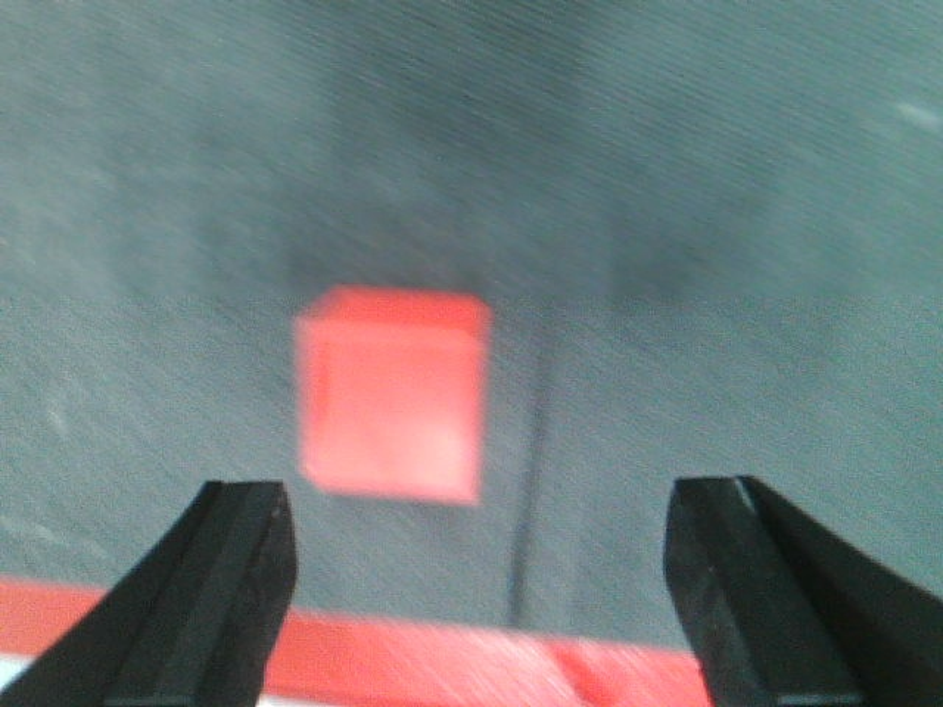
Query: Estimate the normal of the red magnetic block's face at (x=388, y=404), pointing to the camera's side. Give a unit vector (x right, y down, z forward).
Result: (-0.12, 0.20, -0.97)
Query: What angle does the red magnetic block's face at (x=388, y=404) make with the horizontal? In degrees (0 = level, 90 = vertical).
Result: 6 degrees
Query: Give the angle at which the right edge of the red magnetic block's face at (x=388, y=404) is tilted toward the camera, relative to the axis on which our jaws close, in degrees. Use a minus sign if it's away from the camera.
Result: 8
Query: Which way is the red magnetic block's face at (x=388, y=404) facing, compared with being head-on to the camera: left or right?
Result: left
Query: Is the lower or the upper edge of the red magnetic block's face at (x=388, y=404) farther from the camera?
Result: the lower edge
